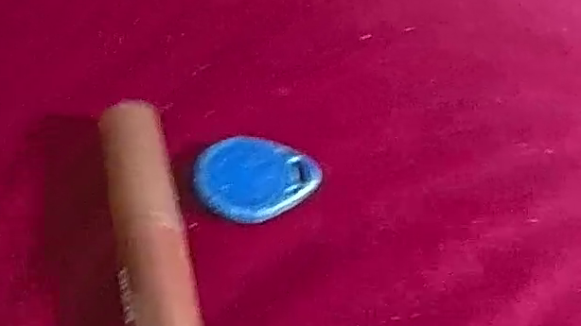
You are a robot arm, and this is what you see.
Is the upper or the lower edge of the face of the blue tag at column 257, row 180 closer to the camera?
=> The lower edge
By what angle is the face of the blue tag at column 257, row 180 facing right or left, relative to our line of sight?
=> 7 degrees right
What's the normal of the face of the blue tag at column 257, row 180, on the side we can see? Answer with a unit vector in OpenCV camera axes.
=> [0.16, -0.56, -0.82]
